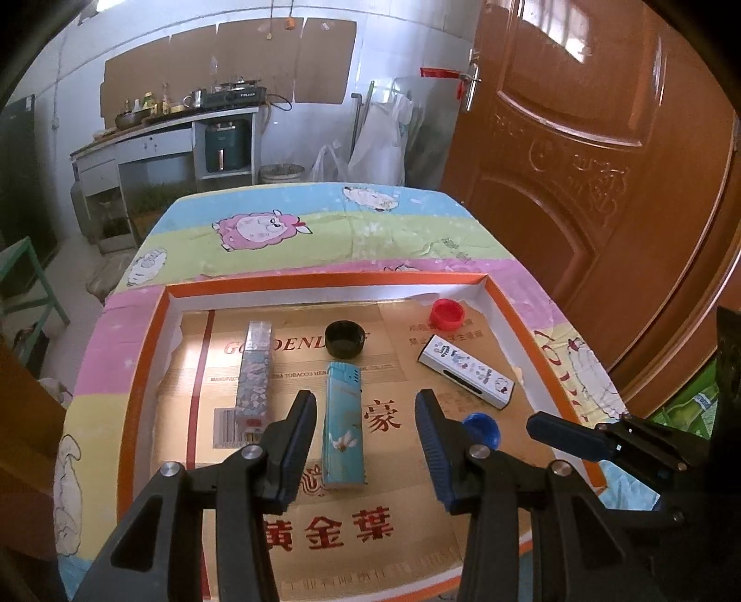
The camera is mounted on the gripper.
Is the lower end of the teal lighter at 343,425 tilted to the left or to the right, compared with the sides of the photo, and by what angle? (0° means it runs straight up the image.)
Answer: 0 degrees
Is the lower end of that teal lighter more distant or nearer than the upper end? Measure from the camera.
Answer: nearer
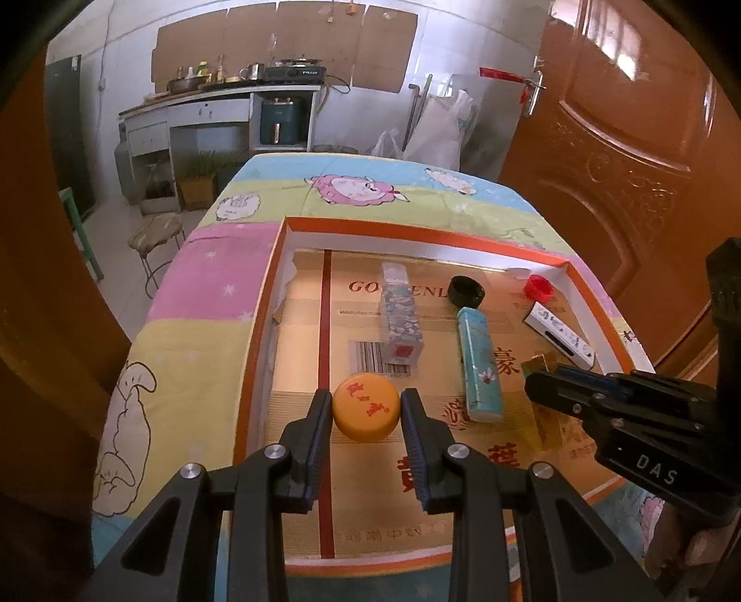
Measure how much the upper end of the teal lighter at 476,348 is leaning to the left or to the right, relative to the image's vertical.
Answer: 9 degrees to the left
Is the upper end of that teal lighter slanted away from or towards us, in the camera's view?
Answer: away from us
